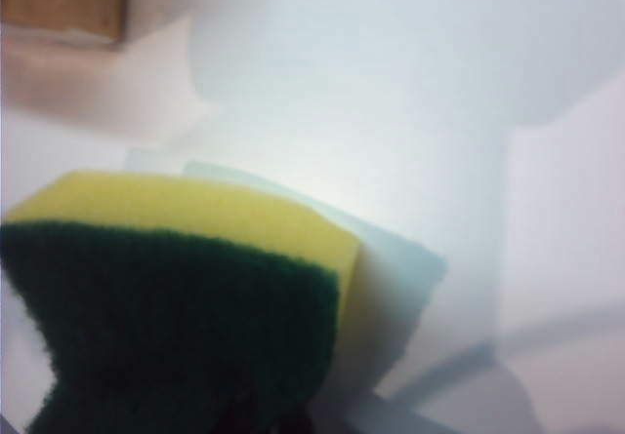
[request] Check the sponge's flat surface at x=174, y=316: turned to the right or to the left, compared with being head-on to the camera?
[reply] to the left
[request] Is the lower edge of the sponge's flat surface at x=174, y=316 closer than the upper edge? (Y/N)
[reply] N
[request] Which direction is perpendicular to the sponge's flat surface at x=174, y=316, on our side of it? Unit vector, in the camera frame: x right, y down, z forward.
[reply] x=-0.18, y=0.29, z=-0.94
